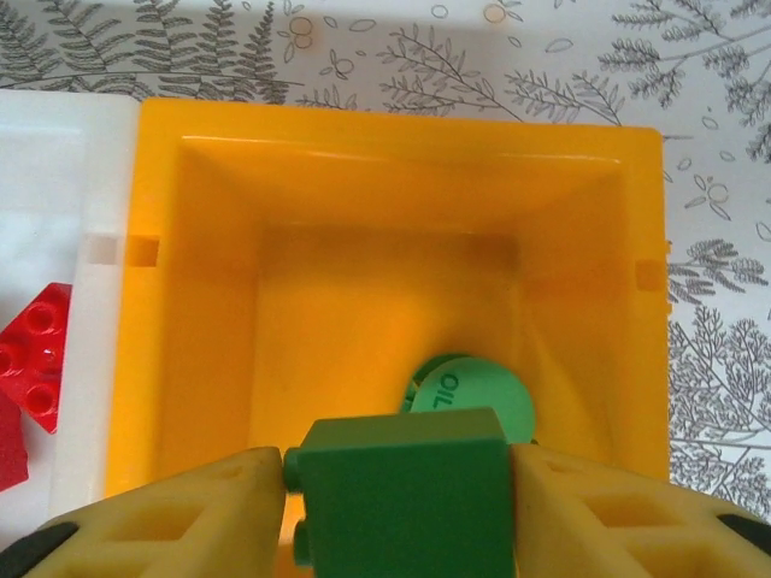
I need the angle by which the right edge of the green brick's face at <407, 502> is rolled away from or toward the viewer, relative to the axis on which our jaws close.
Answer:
Toward the viewer by 4 degrees
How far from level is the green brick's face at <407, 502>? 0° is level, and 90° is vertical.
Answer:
12 degrees
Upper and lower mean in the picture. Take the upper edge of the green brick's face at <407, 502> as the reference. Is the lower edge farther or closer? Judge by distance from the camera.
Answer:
Farther
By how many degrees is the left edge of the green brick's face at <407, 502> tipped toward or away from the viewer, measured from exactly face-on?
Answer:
Away from the viewer by 2 degrees
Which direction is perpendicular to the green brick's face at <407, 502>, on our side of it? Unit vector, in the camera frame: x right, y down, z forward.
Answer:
[-0.07, 0.08, -0.99]
